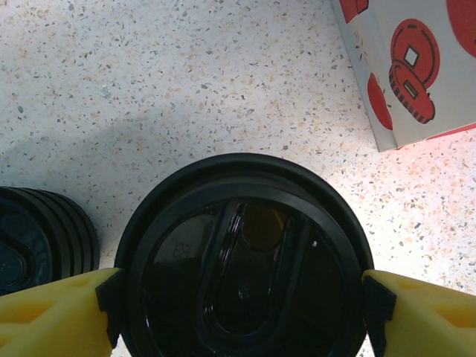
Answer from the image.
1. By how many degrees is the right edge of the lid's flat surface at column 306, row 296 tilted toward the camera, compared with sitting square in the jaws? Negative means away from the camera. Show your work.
Normal (right, down, forward): [-0.01, 0.06, -1.00]
Line between the fingertips: [1.00, 0.00, -0.02]
Result: -1
